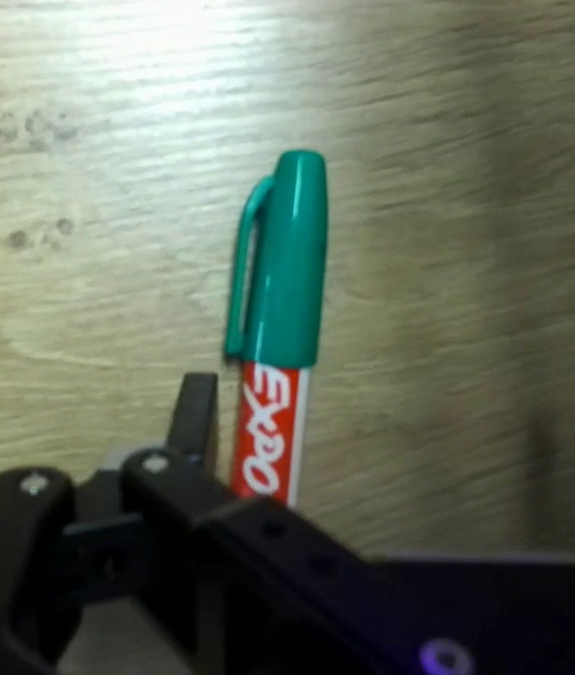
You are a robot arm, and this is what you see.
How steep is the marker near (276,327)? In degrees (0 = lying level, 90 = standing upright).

1°

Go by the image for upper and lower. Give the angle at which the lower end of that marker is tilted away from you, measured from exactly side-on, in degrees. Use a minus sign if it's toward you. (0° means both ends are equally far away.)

4

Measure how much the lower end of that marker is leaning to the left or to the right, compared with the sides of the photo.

3° to the left

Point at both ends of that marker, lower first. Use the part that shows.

(266,503) and (285,149)

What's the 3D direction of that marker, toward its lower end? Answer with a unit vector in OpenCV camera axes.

(-0.06, 1.00, 0.08)

